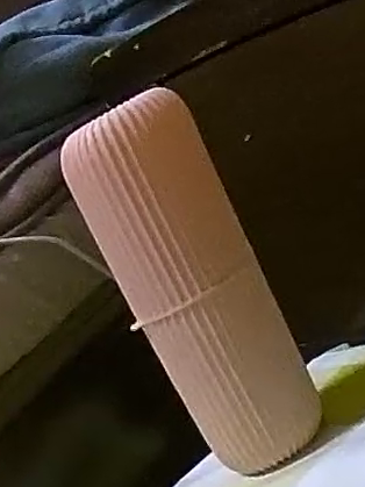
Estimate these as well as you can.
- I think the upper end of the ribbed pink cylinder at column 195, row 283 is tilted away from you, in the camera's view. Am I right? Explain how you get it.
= Ends: upper column 118, row 105; lower column 281, row 462
Axis, lower to upper (right, down, forward): x=-0.44, y=-0.89, z=-0.12
Result: No
